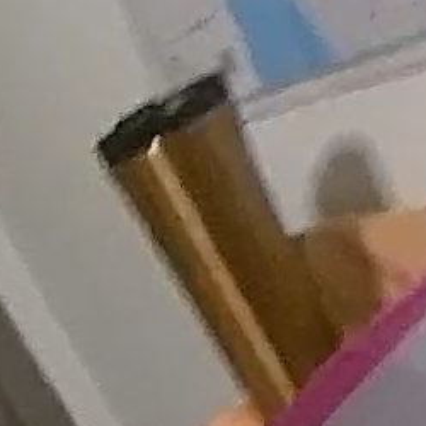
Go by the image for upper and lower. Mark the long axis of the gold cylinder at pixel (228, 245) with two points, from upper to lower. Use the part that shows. (156, 96) and (306, 392)
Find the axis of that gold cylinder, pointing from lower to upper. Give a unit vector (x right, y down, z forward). x=-0.46, y=-0.85, z=-0.25
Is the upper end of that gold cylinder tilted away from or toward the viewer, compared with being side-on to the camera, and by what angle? Toward by 17°.
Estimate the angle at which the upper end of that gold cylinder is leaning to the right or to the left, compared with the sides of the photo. Left by 27°.
